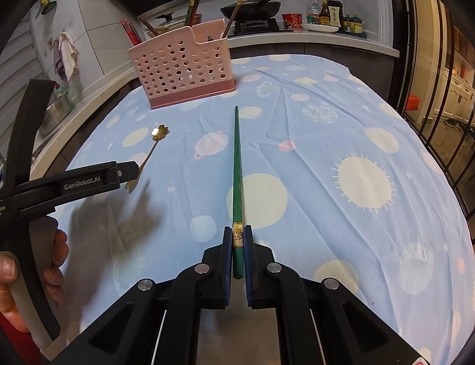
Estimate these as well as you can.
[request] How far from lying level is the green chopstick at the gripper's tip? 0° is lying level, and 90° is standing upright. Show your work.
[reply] Ends: upper x=236, y=106; lower x=238, y=278
Axis, lower to upper (right, down, forward): [-0.01, -0.73, 0.68]
Up: [-0.17, -0.63, -0.76]
Result: 4 deg
